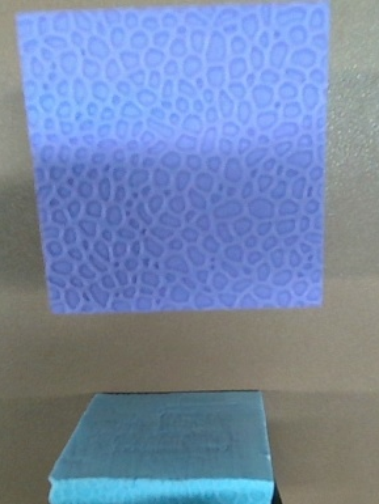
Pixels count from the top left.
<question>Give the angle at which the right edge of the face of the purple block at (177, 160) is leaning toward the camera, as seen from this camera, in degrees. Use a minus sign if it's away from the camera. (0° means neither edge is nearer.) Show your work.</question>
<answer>Normal (right, down, forward): x=-0.07, y=0.21, z=-0.98
Result: 5</answer>
